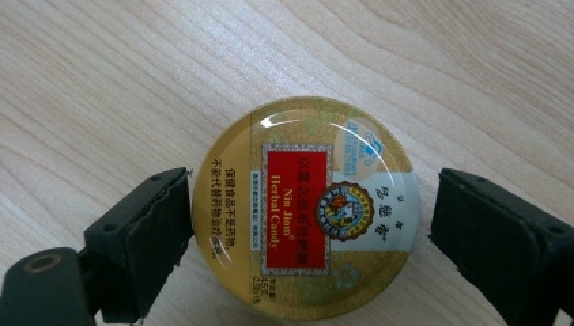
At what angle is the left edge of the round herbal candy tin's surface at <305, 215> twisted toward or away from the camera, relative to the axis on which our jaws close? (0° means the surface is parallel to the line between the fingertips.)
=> 0 degrees
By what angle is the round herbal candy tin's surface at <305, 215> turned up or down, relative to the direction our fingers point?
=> 15 degrees up
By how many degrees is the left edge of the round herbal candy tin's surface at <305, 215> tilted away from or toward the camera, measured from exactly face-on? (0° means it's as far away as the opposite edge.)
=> 5 degrees toward
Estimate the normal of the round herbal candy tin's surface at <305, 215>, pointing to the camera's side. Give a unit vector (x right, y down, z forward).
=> (0.02, 0.05, -1.00)
